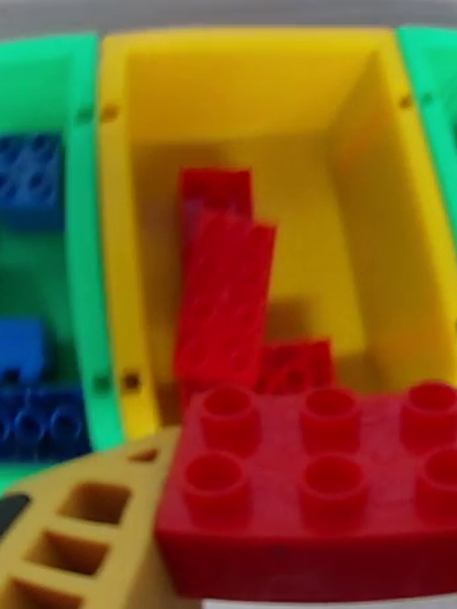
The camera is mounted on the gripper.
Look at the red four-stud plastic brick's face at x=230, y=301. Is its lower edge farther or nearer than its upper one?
Nearer
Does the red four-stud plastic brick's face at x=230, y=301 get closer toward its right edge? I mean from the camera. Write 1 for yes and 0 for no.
0
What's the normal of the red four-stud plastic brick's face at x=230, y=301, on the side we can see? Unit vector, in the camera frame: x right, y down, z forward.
(0.17, -0.15, -0.97)
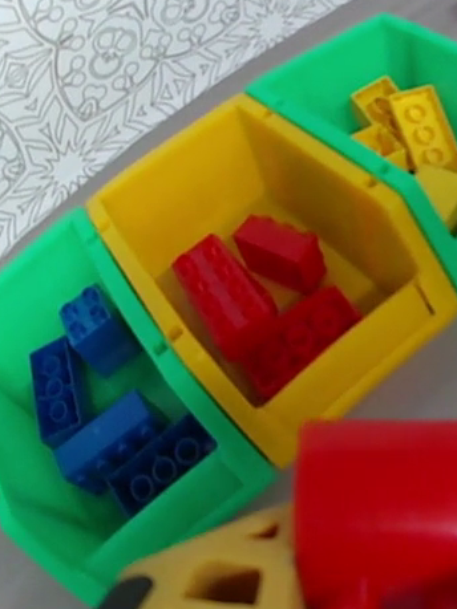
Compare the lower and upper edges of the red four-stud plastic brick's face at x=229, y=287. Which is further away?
Upper
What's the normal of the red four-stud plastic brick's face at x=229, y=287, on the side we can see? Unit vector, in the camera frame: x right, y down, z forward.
(-0.25, -0.55, -0.80)
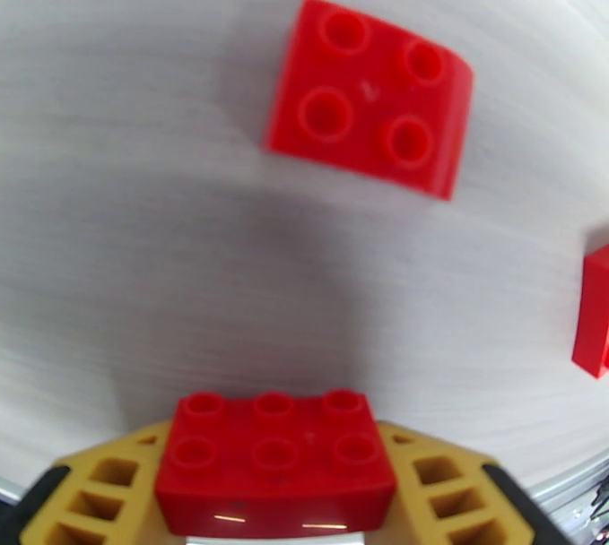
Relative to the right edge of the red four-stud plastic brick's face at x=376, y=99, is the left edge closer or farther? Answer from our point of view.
Closer
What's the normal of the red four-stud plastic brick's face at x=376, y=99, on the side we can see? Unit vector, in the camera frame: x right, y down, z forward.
(0.17, 0.28, -0.95)
